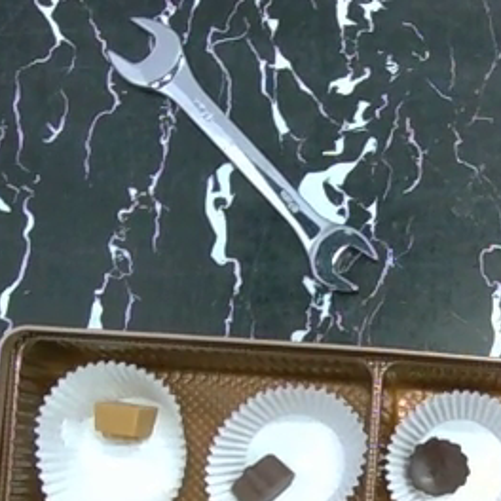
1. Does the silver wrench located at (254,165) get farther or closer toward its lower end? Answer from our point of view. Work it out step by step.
Ends: lower (363,282); upper (124,26)
Axis, upper to lower (right, down, forward): [0.63, 0.70, -0.34]
Result: Closer.
